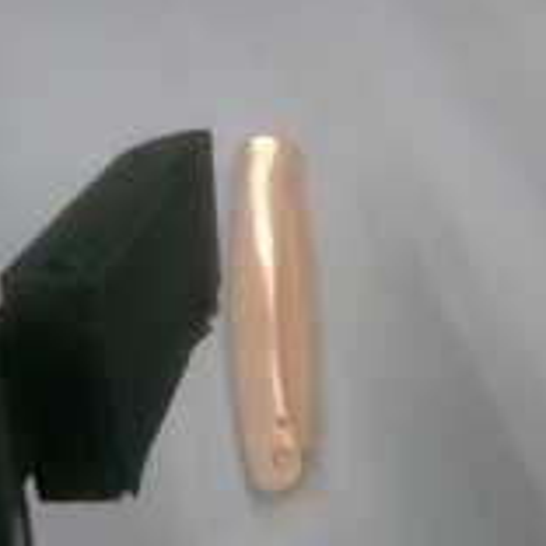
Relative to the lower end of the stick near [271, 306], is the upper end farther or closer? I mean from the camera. Farther
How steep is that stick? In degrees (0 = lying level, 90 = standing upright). 2 degrees
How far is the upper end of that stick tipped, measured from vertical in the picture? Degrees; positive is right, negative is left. -2
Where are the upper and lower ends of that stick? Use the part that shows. [266, 134] and [277, 496]
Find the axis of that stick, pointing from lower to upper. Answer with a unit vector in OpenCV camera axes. [-0.04, -0.94, 0.33]
